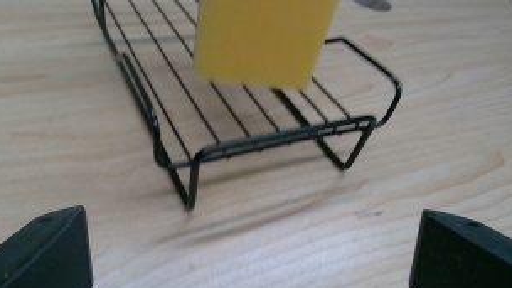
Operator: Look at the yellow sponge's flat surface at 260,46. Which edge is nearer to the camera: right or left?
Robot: Left.
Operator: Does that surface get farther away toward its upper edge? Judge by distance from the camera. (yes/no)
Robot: No.
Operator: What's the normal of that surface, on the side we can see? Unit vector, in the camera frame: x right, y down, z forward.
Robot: (0.13, 0.65, -0.75)
